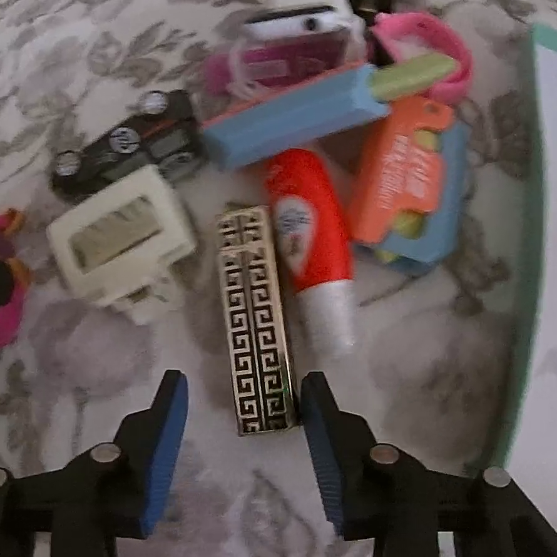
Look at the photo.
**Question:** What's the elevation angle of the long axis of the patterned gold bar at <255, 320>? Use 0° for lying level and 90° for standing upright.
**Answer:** 1°

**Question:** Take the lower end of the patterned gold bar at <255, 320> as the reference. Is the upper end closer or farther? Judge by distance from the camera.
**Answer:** farther

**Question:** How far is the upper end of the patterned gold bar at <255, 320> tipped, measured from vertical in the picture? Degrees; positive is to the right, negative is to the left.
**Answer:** -8

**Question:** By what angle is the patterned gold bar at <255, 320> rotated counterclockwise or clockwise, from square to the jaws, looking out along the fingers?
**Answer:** 9° CCW

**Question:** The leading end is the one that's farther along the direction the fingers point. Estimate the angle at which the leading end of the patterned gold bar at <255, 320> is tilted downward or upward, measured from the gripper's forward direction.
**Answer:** 59° up

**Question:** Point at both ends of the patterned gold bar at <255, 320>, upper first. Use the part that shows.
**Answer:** <238, 208> and <271, 431>

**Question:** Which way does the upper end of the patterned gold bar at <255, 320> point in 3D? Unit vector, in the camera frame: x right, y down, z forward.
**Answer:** [-0.16, -0.95, 0.26]

